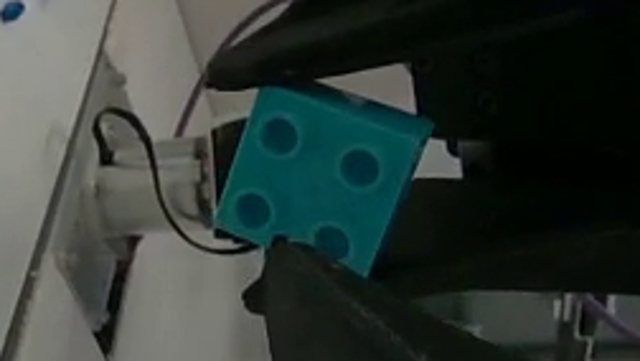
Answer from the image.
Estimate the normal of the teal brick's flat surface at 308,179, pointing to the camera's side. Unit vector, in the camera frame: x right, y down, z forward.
(-0.07, 0.16, -0.99)
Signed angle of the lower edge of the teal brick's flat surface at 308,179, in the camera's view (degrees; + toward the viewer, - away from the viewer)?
-9
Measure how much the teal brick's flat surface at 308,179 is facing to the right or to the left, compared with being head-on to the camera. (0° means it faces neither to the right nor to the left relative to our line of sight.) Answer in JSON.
{"direction": "left", "degrees": 4}
